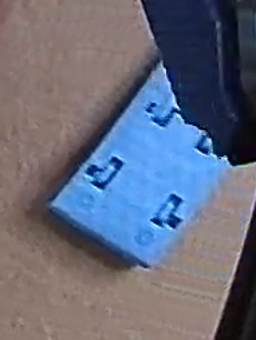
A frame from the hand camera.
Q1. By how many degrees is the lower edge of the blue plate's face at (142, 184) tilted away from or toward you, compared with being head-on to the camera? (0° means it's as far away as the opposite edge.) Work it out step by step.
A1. Normal (right, down, forward): (0.22, 0.07, -0.97)
Result: away by 5 deg

